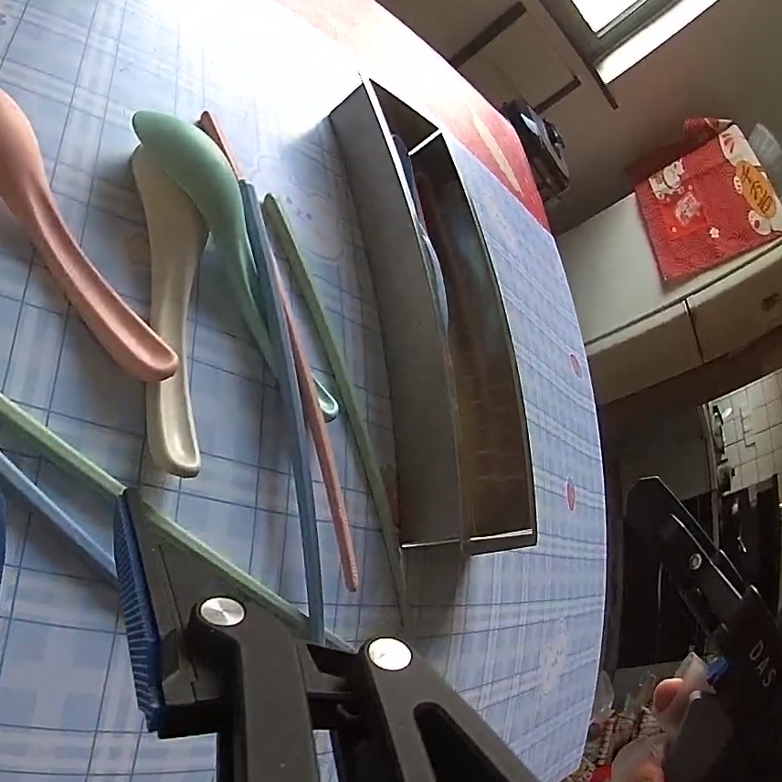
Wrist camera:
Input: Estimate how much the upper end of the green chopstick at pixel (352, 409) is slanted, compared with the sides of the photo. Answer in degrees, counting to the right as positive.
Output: -19
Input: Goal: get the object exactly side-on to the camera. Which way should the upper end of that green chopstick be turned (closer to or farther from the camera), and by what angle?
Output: turn it 3° farther from the camera
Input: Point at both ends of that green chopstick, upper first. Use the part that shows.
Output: (265, 196) and (410, 629)
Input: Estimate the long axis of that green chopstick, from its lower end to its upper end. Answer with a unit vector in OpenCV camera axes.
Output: x=-0.35, y=-0.94, z=-0.05
